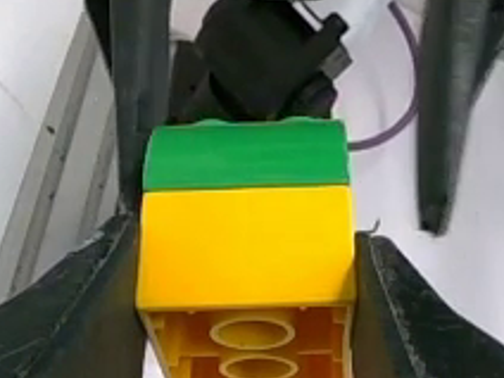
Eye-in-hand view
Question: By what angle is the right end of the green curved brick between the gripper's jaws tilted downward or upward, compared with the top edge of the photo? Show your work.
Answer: Ends: right <347, 153>; left <145, 159>
Result: up by 2°

